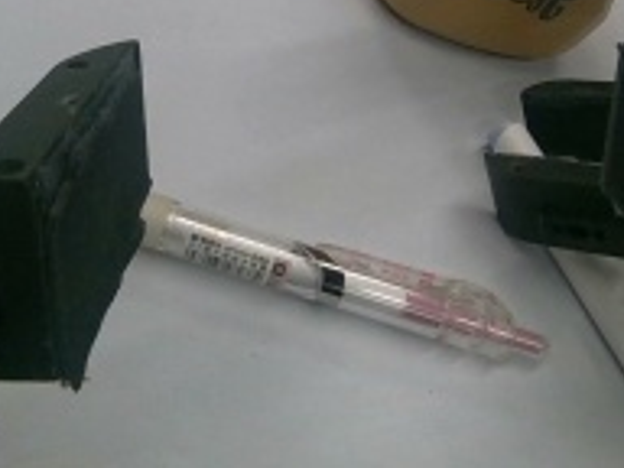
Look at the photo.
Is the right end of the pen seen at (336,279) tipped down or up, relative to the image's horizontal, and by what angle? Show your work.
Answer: Ends: right (546,340); left (139,221)
Result: 16 degrees down.
